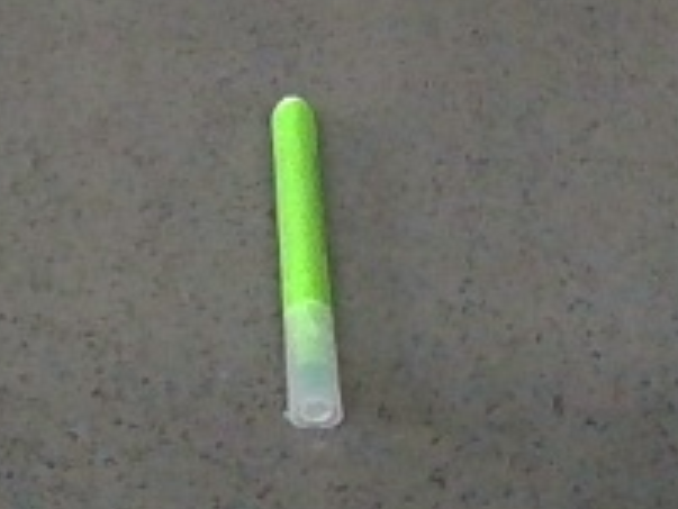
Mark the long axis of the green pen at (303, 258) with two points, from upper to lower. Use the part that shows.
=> (291, 98) and (316, 427)
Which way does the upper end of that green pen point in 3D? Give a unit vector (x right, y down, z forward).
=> (-0.07, -0.74, 0.67)
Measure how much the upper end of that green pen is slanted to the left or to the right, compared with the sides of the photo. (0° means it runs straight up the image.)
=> 4° left
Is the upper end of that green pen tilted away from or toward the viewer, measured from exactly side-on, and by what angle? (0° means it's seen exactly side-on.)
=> 42° away
